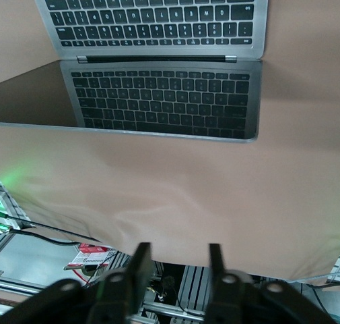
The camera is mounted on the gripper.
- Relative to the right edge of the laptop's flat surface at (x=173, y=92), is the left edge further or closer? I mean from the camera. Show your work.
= Normal (right, down, forward): (-0.14, -0.80, -0.58)
Result: further
